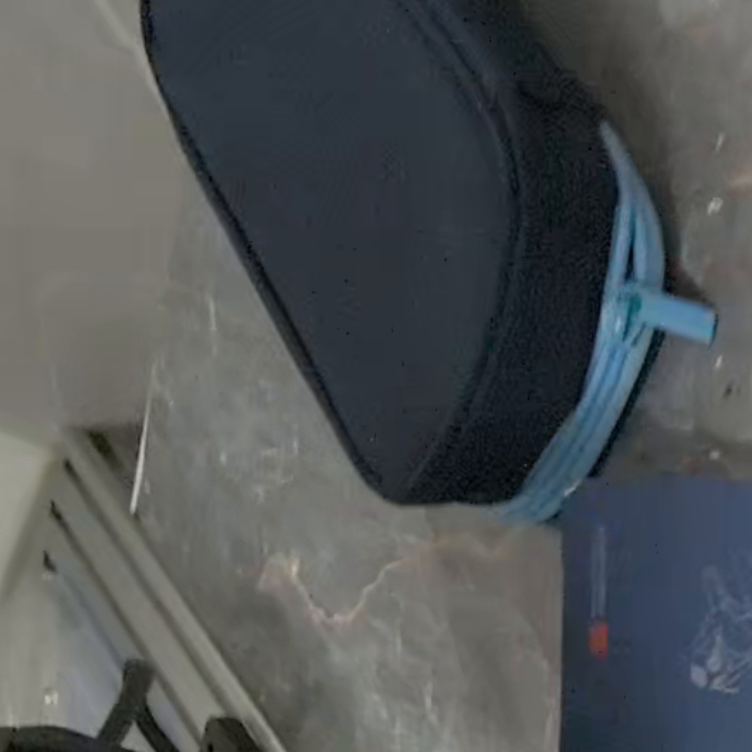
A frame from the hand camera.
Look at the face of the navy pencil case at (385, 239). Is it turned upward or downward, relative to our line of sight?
up
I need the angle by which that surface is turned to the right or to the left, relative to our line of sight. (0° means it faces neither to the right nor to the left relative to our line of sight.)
left by 63 degrees
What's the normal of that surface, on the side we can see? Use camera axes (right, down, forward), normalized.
(-0.87, -0.20, -0.45)
